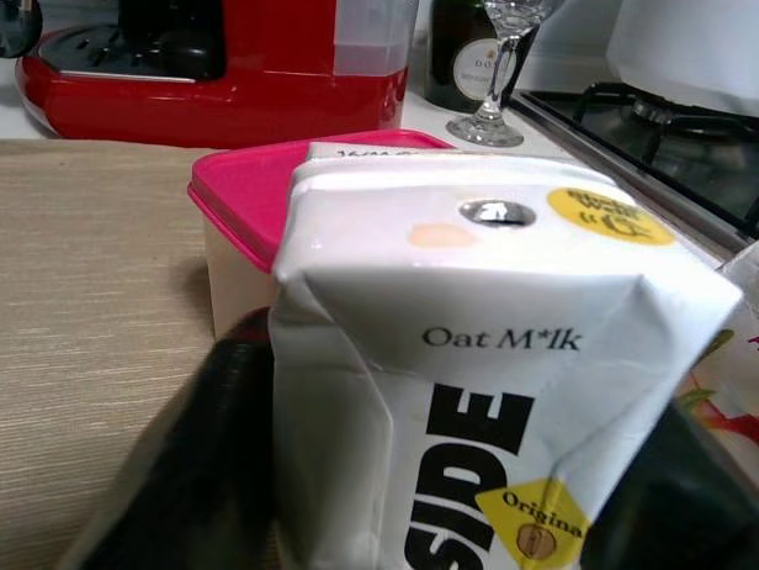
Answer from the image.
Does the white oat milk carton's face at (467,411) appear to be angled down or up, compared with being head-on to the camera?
down
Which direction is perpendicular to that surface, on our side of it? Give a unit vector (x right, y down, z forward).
x=-0.09, y=0.38, z=-0.92
